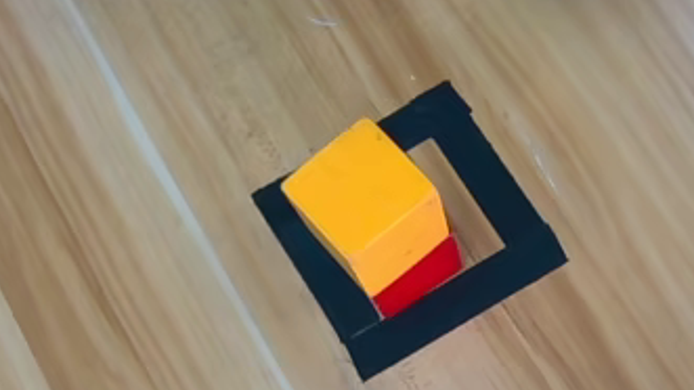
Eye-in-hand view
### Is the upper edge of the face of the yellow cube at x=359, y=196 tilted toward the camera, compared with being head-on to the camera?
no

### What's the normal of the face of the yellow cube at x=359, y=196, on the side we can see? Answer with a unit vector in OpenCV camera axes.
(-0.22, -0.41, -0.88)

